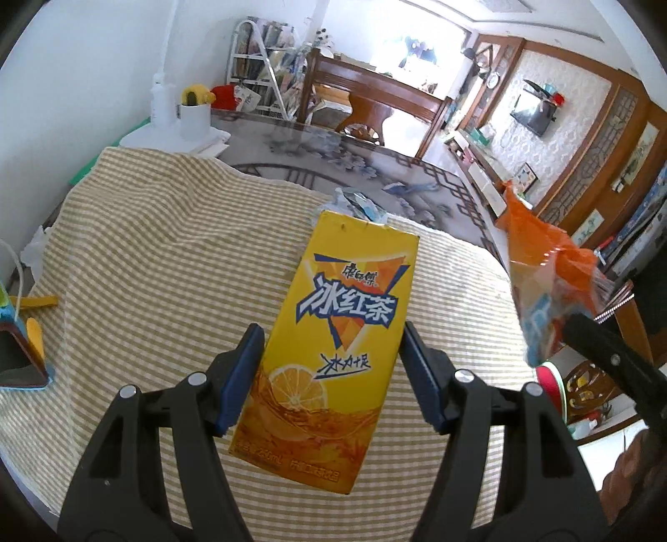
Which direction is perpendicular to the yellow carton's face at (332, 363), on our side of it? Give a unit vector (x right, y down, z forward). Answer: (0.02, -0.43, -0.90)
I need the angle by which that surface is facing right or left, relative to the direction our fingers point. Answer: 0°
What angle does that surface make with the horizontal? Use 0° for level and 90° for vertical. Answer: 19°
